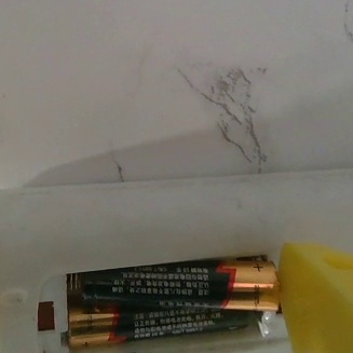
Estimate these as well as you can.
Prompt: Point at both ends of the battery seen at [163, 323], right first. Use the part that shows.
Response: [261, 319] and [68, 327]

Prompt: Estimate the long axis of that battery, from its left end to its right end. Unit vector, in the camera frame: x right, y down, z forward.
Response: (0.96, 0.00, 0.27)

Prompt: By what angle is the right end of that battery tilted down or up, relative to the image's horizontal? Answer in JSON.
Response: {"direction": "up", "degrees": 2}

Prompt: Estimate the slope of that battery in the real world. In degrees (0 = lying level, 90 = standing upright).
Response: 1 deg.

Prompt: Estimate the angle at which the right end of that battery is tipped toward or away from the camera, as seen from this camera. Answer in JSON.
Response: {"direction": "away", "degrees": 14}

